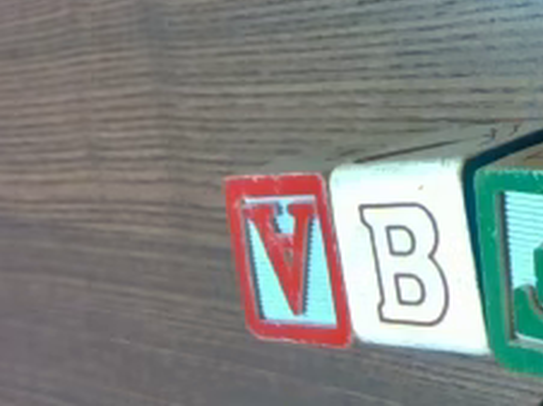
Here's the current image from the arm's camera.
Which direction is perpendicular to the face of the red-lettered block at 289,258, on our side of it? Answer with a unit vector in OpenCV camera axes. (-0.82, 0.26, -0.50)
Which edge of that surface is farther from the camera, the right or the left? Left.
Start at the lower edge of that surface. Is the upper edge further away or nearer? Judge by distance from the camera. Nearer.
